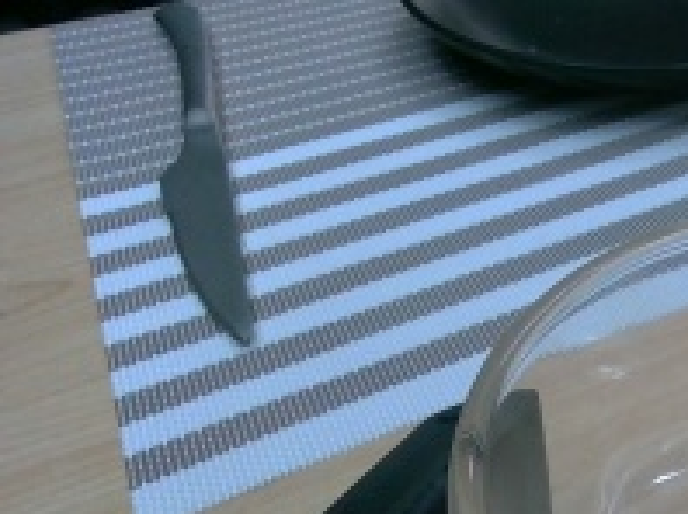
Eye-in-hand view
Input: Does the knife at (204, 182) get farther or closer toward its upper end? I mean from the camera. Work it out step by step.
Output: Ends: upper (185, 2); lower (219, 343)
Axis, lower to upper (right, down, forward): (-0.11, -0.61, 0.79)
Result: Farther.
